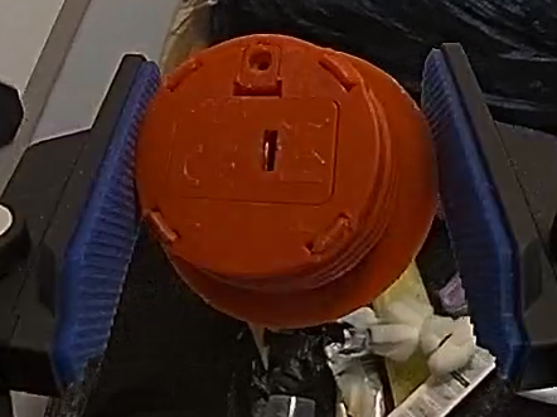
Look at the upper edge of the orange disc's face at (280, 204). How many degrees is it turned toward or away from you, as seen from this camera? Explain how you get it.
Normal (right, down, forward): [-0.21, -0.13, -0.97]
Result: away by 8 degrees
